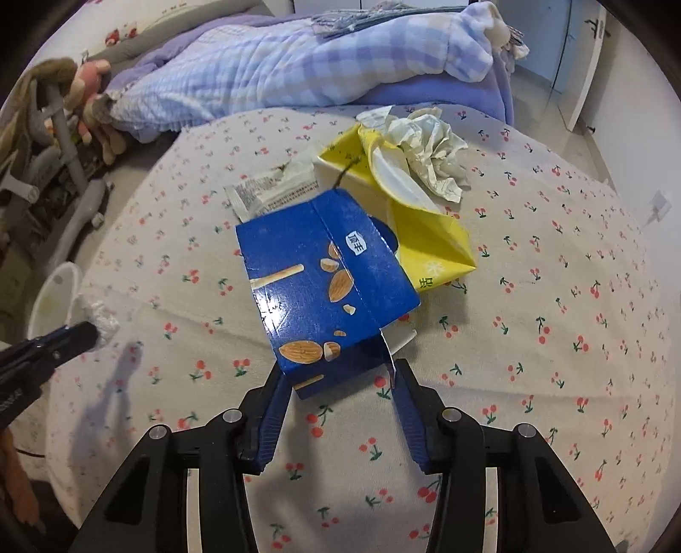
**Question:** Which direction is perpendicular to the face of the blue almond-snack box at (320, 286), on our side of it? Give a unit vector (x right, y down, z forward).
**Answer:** x=-0.05, y=-0.48, z=-0.88

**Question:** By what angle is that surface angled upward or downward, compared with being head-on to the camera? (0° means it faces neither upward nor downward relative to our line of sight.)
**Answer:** 27 deg upward.

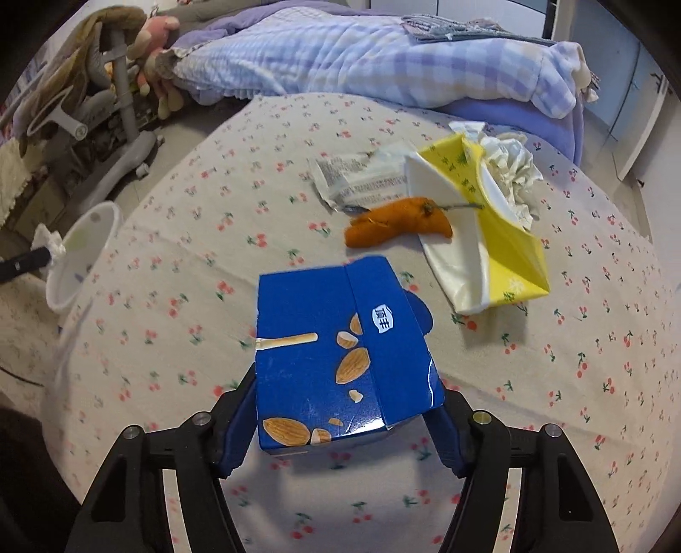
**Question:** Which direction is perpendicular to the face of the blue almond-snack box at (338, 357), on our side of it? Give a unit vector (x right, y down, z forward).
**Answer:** x=0.00, y=-0.60, z=-0.80

